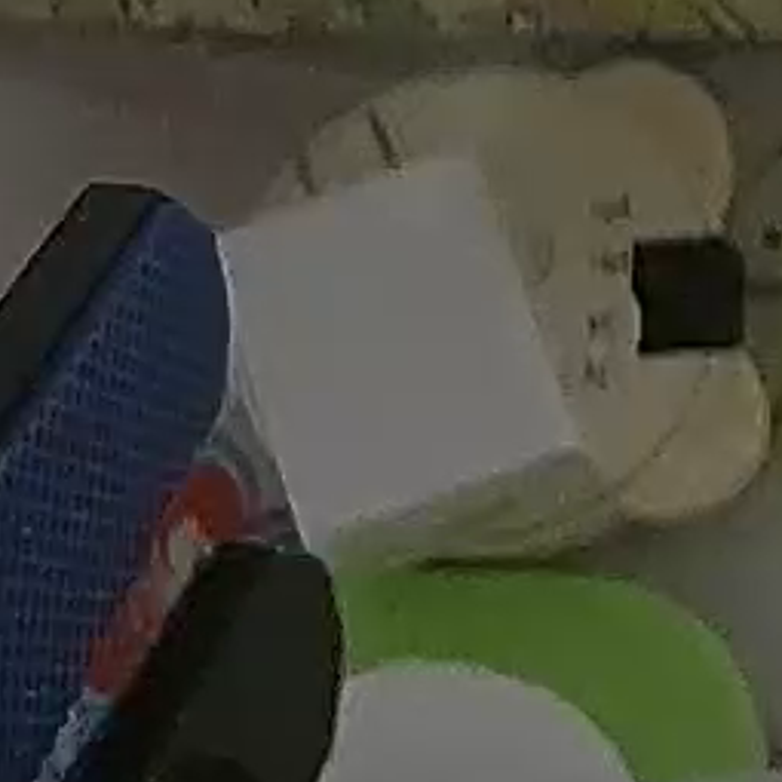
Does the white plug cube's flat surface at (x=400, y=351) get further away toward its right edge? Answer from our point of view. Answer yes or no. no
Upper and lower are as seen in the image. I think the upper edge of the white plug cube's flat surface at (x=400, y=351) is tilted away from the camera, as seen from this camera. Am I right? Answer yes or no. yes
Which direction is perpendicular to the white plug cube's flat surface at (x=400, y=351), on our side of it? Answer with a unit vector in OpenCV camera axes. x=-0.30, y=-0.24, z=-0.92
